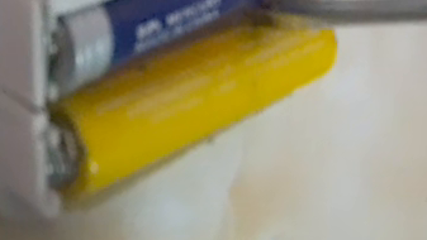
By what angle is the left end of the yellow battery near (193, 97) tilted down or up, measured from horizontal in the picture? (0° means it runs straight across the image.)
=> 25° down.
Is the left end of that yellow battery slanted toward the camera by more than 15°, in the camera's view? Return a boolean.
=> True
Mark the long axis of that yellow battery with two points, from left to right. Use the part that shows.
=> (48, 163) and (334, 33)
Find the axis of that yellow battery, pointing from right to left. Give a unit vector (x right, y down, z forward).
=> (-0.71, 0.32, -0.62)
